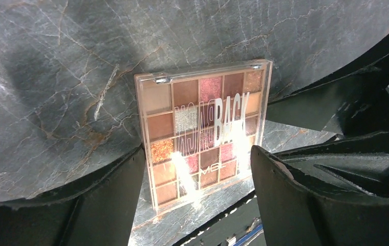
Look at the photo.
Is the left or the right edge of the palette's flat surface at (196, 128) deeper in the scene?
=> The right edge
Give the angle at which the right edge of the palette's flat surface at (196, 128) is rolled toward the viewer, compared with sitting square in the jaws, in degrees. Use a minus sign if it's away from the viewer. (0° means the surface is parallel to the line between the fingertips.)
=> -29
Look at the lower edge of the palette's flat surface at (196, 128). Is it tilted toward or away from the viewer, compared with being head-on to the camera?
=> Away from the viewer
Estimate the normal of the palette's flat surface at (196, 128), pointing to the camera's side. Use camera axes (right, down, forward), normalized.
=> x=0.47, y=0.37, z=-0.80
